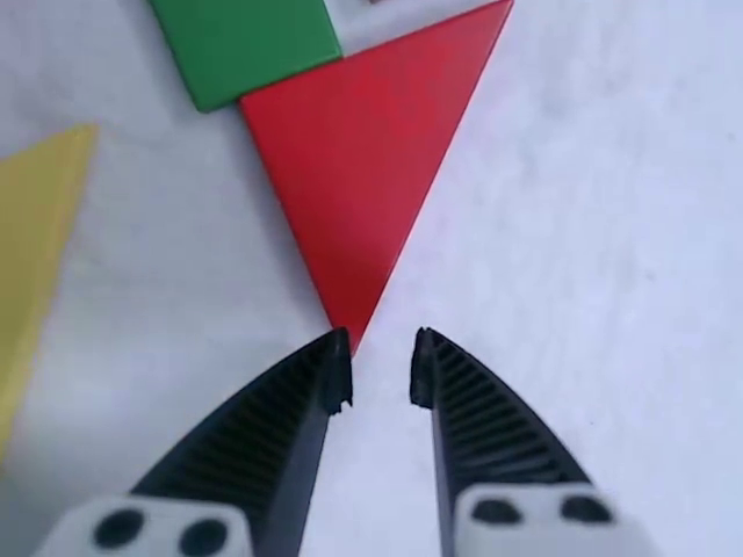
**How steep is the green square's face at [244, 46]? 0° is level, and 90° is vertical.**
1 deg

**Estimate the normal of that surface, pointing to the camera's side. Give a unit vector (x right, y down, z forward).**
x=0.09, y=0.18, z=-0.98

